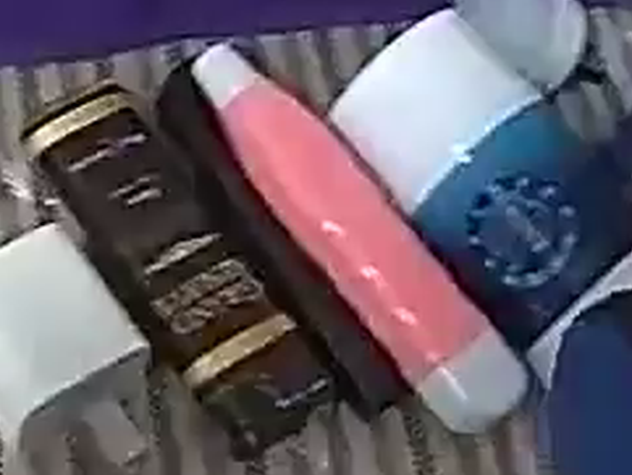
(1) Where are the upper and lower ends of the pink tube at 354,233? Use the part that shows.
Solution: 204,48 and 502,418
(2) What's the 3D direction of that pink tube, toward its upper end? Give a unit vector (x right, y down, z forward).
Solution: [-0.61, -0.76, 0.20]
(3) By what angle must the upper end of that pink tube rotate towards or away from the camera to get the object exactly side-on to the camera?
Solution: turn it 11 deg towards the camera
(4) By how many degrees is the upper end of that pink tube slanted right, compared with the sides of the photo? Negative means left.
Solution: -39
